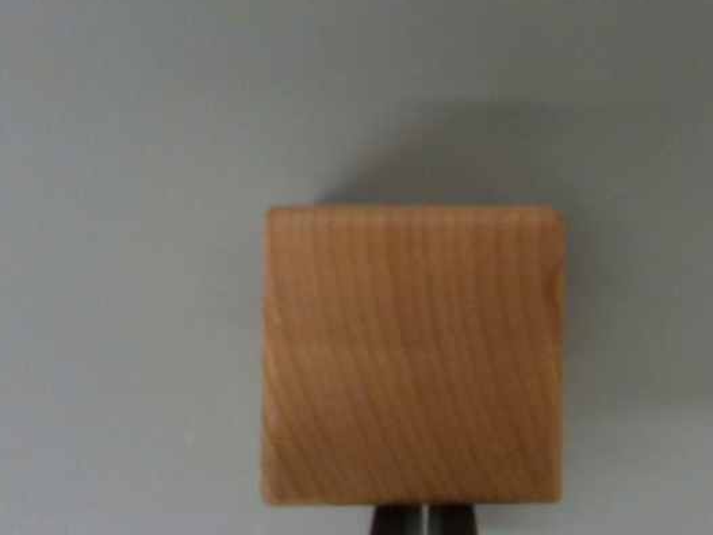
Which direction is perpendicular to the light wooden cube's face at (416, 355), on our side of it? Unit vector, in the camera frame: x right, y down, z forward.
[-0.06, 0.11, -0.99]
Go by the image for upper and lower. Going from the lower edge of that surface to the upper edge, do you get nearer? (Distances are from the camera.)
Yes
